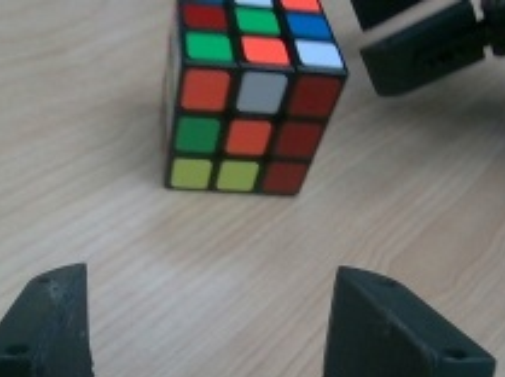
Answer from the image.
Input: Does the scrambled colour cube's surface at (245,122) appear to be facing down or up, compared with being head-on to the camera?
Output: Down
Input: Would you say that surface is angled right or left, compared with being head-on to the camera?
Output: Right
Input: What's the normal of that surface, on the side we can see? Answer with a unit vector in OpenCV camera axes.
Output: [0.15, 0.68, -0.72]
